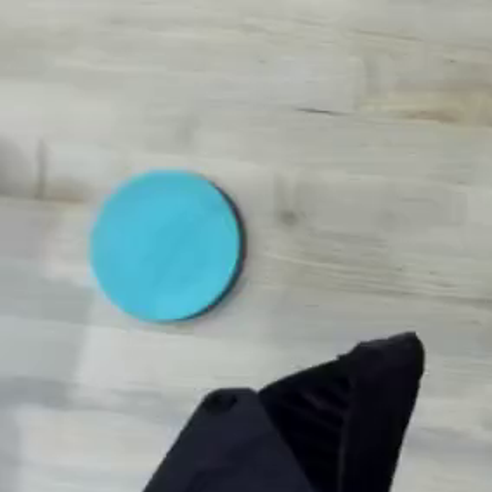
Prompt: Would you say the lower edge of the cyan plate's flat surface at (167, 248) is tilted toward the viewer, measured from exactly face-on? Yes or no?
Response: Yes.

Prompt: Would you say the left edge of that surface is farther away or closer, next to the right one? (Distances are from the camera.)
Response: Farther away.

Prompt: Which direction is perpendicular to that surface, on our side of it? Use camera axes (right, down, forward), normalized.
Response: [-0.49, -0.13, -0.86]

